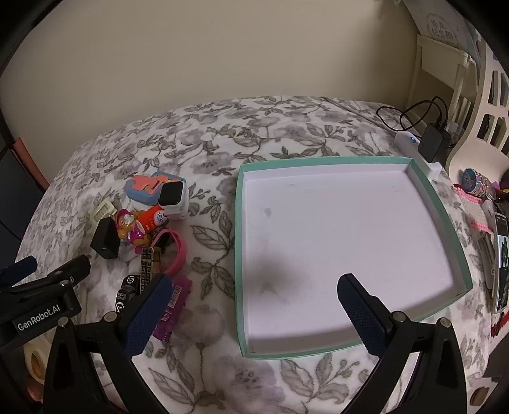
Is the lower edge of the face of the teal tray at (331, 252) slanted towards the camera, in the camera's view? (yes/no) Yes.
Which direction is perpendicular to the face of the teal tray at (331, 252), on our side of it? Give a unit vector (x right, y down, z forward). (-0.12, -0.59, -0.80)
